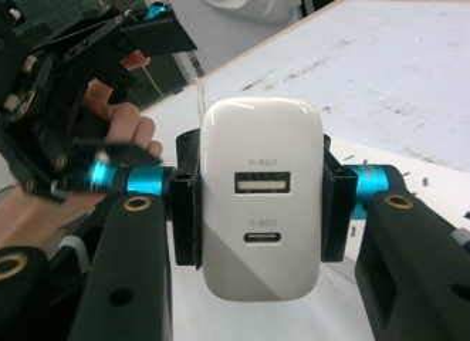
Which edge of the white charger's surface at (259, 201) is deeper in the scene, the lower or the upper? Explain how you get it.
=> Normal (right, down, forward): [-0.03, 0.11, -0.99]
Result: lower
